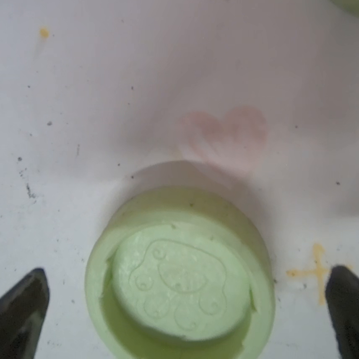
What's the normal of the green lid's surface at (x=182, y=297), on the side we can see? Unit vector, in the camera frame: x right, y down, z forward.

x=-0.19, y=0.35, z=-0.92

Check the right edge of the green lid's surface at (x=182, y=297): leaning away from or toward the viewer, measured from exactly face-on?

toward

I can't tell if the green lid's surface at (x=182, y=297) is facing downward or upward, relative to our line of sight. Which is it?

down

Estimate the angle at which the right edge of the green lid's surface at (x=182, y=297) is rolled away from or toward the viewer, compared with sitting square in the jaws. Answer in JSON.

{"direction": "toward", "degrees": 9}

